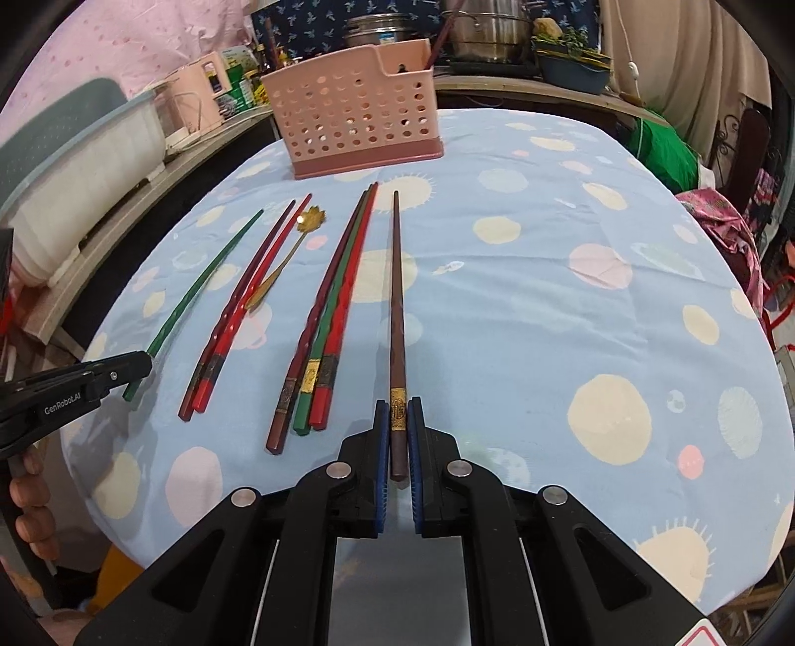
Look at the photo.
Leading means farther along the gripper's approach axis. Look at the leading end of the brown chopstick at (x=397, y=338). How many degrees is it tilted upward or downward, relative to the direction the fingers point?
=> Upward by 34°.
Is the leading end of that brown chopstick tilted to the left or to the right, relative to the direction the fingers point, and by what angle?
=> To the left by 1°.
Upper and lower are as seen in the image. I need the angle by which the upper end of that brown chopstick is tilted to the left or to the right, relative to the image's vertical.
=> To the left by 1°.
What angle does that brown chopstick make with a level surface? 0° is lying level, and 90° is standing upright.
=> 5°.
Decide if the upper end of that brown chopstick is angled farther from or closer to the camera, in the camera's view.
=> Farther from the camera.
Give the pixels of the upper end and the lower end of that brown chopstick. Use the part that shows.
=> (x=395, y=191) and (x=399, y=484)
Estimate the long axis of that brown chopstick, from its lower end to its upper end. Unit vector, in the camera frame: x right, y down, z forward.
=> (-0.01, -0.73, 0.69)
